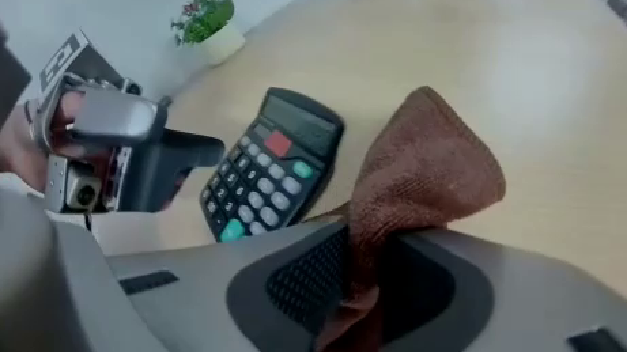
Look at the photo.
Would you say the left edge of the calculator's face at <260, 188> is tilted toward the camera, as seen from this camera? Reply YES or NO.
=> NO
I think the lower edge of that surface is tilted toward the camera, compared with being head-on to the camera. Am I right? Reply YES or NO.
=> YES
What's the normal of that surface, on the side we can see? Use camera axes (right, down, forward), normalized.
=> (-0.45, -0.29, -0.84)
